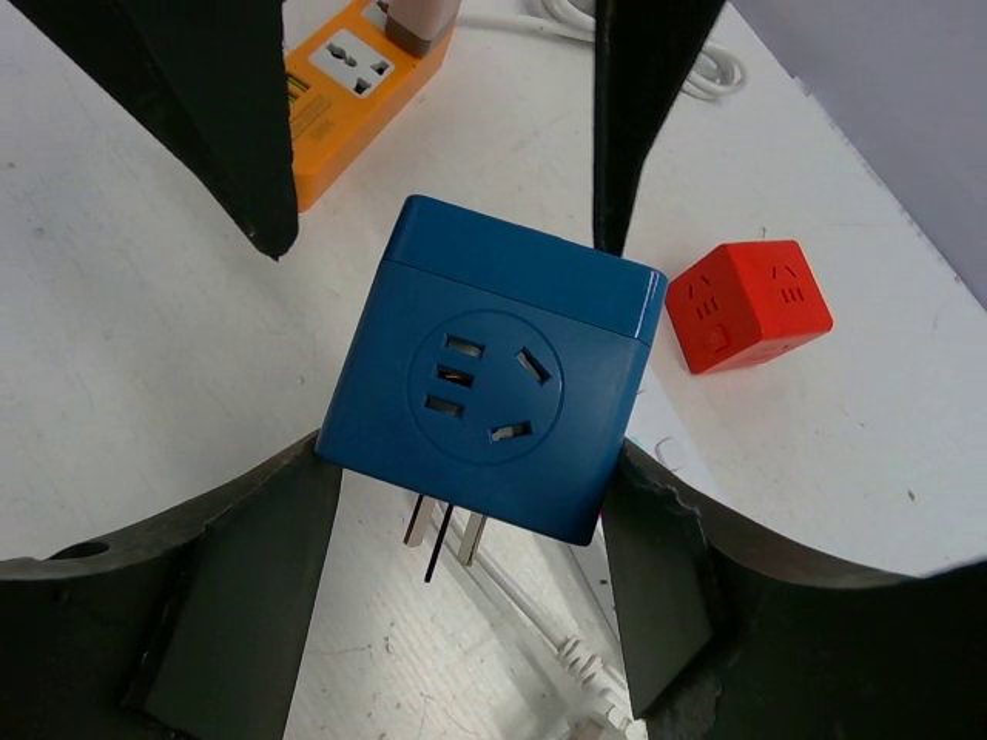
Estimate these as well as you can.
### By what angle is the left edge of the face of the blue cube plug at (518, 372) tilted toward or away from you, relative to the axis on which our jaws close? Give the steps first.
Normal (right, down, forward): x=-0.01, y=-0.08, z=-1.00
Line between the fingertips: x=1.00, y=0.01, z=0.00
Result: 0 degrees

